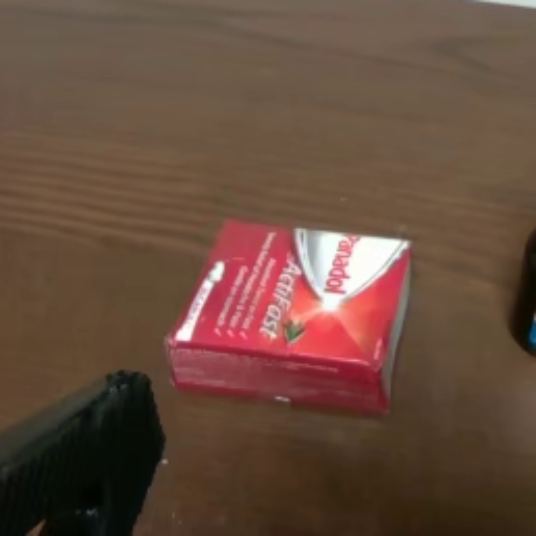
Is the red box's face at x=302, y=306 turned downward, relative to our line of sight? no
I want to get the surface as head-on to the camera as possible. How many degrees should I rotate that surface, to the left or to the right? turn it 7 deg right
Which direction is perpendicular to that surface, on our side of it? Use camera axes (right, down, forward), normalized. (-0.12, -0.66, -0.74)
